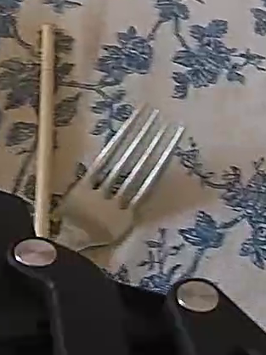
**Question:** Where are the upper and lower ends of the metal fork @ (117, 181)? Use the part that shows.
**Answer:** (161, 111) and (70, 249)

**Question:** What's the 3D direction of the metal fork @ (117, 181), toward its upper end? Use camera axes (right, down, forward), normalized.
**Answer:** x=0.46, y=-0.73, z=0.50

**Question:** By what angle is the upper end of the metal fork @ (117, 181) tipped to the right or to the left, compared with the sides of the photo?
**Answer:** 34 deg right.

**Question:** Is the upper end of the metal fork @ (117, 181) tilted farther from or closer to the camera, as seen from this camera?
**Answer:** Farther.

